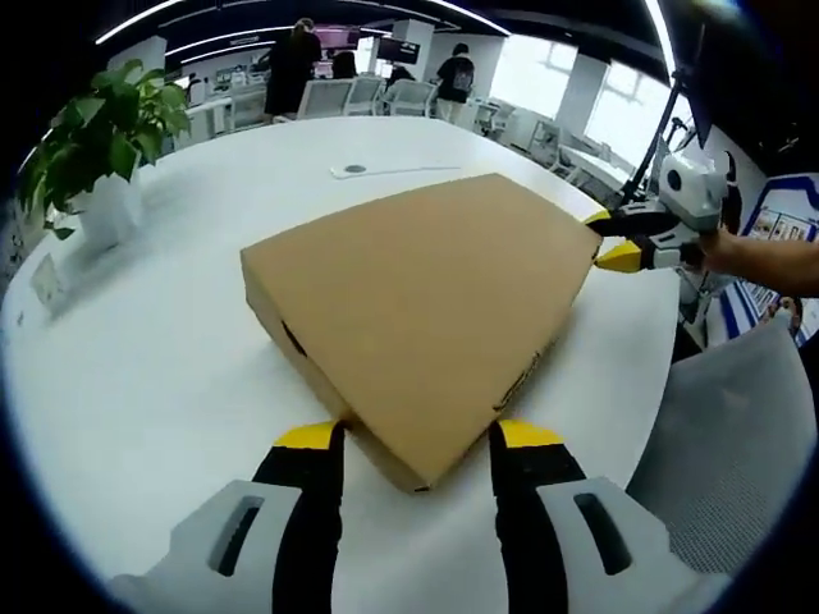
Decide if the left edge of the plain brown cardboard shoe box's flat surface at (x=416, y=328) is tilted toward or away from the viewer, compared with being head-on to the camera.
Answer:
toward the viewer
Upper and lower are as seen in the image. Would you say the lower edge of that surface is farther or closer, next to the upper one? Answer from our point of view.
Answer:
closer
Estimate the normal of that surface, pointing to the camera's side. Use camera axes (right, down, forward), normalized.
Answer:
(0.16, -0.61, -0.77)
